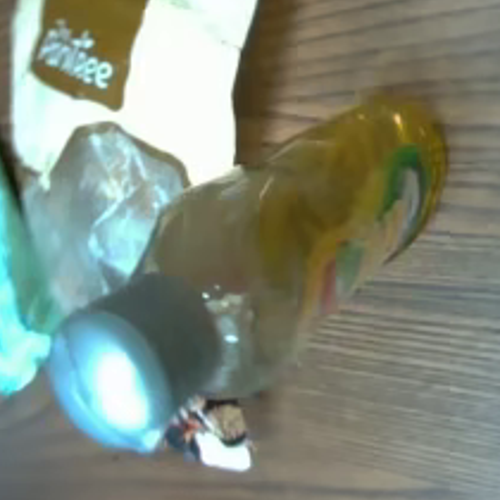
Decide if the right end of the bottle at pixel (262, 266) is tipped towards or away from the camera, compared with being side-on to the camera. Away
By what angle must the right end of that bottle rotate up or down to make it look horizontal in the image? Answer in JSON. {"turn": "down", "degrees": 38}
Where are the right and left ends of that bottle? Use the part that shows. (441, 126) and (70, 416)
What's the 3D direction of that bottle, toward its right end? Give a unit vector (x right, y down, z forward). (0.58, -0.43, 0.69)
